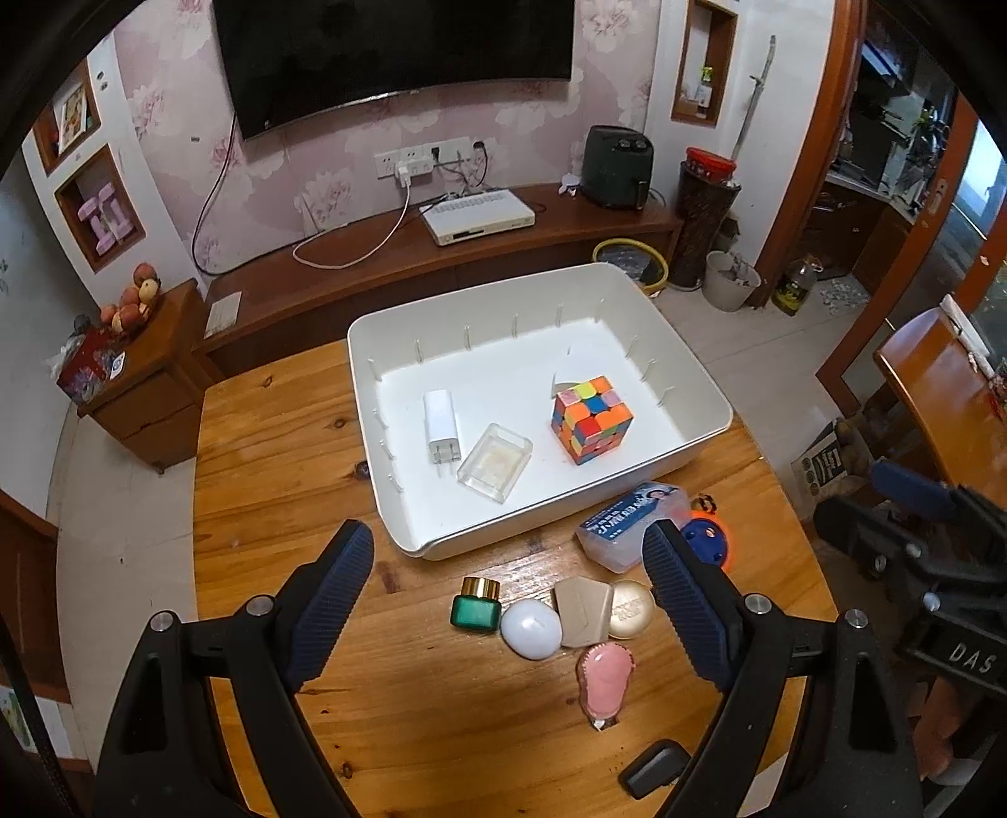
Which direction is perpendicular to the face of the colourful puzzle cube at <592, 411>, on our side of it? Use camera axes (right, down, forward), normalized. [0.00, -0.56, -0.83]
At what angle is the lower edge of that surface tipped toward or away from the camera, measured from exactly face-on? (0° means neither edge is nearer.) 34 degrees toward the camera.
